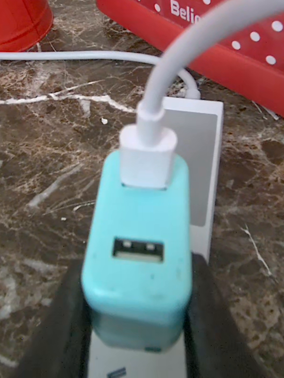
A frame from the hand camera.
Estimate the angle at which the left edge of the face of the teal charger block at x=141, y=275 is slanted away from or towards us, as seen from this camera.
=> Away by 1 degree
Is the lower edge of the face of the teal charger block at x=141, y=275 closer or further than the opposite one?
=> Closer
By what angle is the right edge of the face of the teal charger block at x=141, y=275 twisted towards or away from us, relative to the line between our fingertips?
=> Towards by 2 degrees
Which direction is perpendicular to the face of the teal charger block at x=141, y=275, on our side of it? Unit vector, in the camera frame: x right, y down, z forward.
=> [-0.02, -0.43, -0.90]
